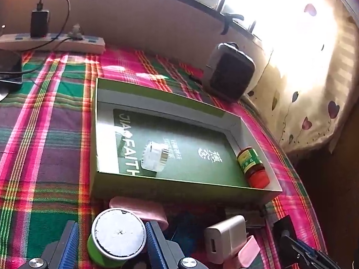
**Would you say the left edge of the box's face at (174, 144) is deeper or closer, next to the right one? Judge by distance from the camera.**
closer

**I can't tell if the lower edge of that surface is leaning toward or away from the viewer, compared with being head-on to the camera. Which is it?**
toward the viewer

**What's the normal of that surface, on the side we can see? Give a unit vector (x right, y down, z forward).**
[0.46, -0.71, -0.53]

